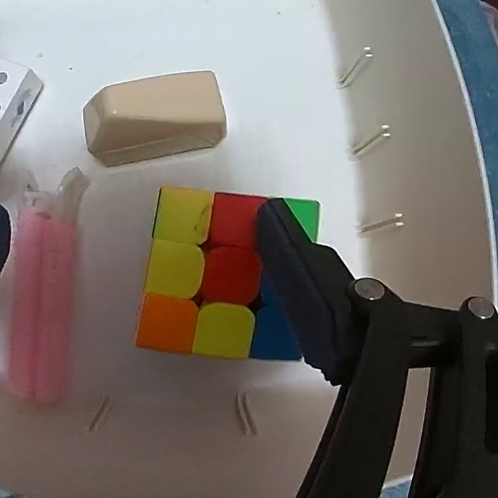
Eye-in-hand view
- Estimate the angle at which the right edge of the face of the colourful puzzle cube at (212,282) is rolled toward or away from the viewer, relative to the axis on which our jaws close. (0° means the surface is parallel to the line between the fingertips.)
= toward the viewer by 8°
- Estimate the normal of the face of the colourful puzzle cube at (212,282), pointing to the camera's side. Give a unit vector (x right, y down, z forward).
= x=0.12, y=-0.07, z=-0.99
